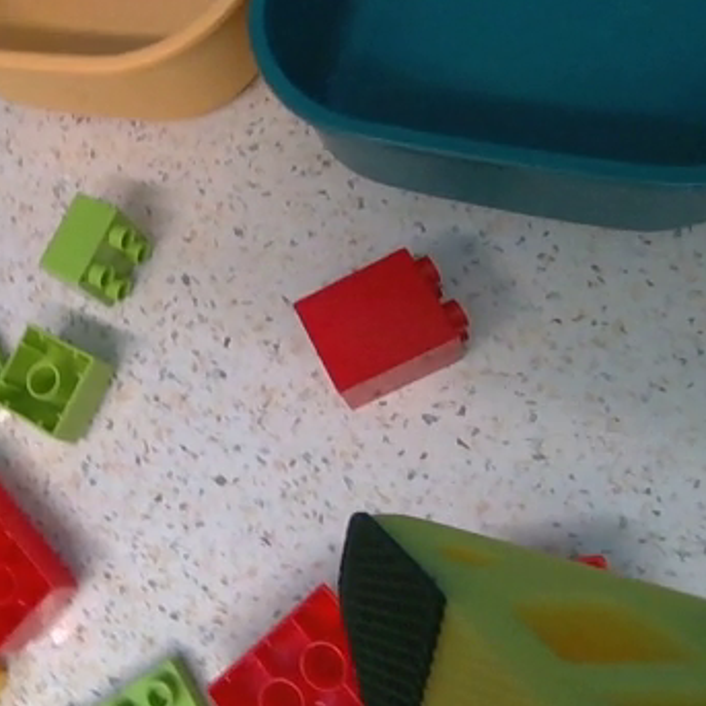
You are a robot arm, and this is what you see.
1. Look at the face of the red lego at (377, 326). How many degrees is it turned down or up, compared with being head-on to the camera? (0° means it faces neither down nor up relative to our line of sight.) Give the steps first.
Normal (right, down, forward): x=-0.12, y=-0.22, z=-0.97
Result: Up by 14 degrees
